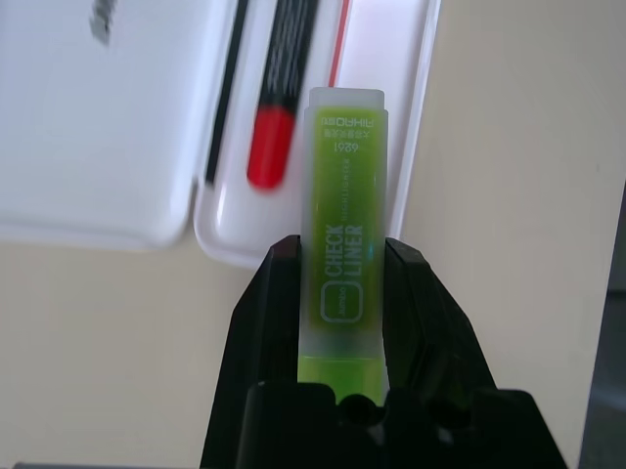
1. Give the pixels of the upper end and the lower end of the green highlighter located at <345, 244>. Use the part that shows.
<349, 88> and <340, 402>
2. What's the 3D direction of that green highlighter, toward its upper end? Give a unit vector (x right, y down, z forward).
[0.03, -1.00, 0.03]
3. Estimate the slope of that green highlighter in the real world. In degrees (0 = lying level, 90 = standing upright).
2°
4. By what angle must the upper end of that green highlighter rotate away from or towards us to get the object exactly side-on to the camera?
Turn it towards us by 1°
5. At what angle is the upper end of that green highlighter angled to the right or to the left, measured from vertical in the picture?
To the right by 2°
